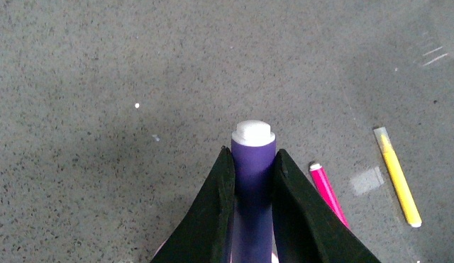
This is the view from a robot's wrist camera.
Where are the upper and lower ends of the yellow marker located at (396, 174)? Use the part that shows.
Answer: (379, 128) and (416, 227)
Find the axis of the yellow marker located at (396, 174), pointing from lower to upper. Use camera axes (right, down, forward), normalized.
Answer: x=-0.19, y=-0.96, z=0.20
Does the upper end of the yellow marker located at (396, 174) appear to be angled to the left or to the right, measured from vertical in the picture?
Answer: Left.
